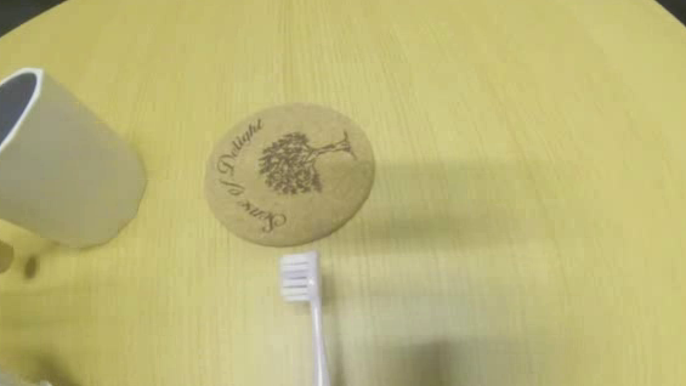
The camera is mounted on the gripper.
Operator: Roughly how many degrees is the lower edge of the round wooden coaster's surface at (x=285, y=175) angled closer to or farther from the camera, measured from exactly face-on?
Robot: Closer to the camera by 32°
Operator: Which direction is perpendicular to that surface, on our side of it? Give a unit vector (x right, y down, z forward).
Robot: x=-0.06, y=-0.48, z=-0.88
